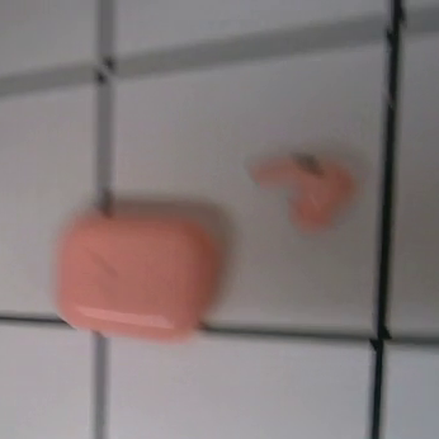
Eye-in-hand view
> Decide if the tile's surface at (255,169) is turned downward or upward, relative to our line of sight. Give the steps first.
Normal (right, down, forward): [-0.17, -0.11, -0.98]
Result: Up
